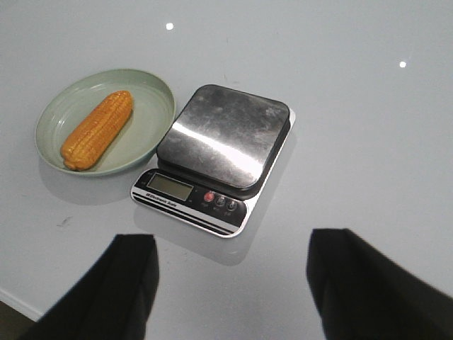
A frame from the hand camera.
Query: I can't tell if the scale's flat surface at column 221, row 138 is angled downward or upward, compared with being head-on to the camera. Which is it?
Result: up
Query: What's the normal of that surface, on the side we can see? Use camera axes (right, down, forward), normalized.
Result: (-0.09, -0.55, -0.83)
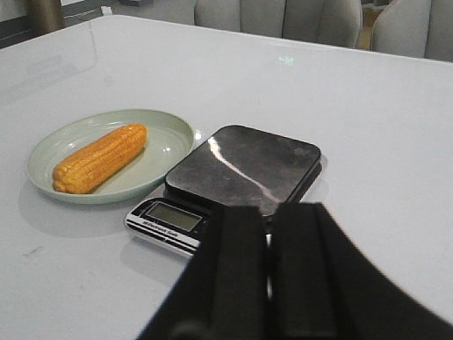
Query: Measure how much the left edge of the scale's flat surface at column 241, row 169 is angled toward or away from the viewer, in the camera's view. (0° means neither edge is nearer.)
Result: 4° away
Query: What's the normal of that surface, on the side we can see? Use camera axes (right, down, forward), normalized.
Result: (-0.06, -0.81, -0.59)
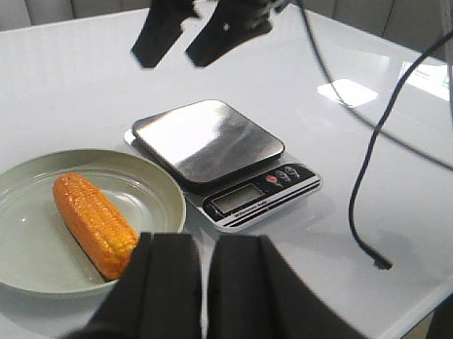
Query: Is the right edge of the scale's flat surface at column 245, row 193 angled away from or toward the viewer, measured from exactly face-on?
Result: away
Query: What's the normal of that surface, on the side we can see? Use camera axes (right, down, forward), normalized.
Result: (0.17, -0.75, -0.64)
